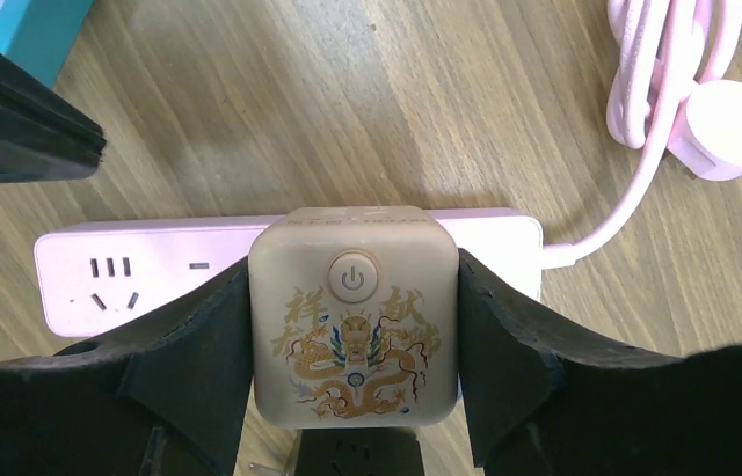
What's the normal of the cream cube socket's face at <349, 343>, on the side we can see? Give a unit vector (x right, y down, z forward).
[0.03, 0.12, -0.99]

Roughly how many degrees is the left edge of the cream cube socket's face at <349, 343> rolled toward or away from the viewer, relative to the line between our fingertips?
Toward the viewer by 3 deg

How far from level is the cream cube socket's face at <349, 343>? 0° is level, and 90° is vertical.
9 deg

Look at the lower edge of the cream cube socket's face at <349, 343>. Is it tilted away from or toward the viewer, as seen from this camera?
Away from the viewer

